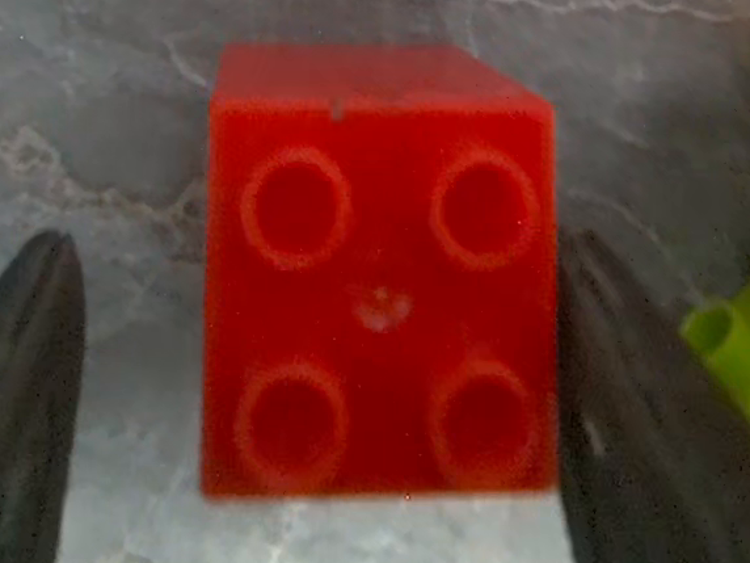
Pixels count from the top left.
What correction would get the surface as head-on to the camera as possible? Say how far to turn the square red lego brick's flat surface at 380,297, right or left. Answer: Turn it 10 deg left
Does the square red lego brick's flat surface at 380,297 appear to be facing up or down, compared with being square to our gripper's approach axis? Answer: Up
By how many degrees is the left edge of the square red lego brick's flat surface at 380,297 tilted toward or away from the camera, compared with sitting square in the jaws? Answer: 4 deg toward the camera
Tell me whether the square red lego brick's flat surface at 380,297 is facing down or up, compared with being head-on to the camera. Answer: Down
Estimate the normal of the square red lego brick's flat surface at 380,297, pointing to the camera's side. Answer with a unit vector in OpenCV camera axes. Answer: [0.15, 0.30, -0.94]
